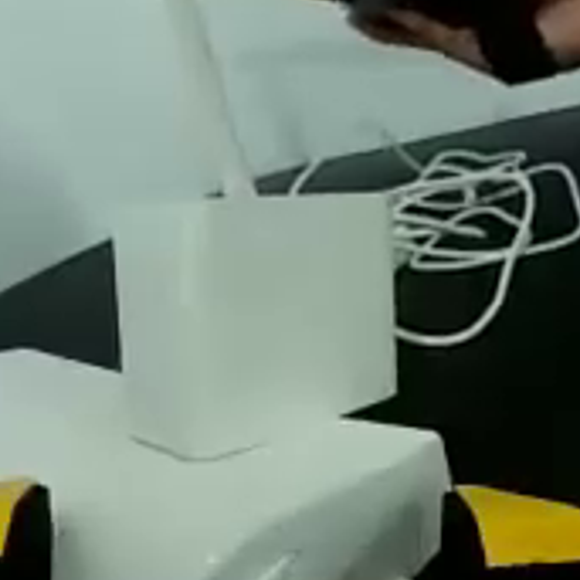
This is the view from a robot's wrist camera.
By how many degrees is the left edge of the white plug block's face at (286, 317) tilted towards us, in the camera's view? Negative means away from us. 44
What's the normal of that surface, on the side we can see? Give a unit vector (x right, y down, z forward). x=0.69, y=0.06, z=-0.72
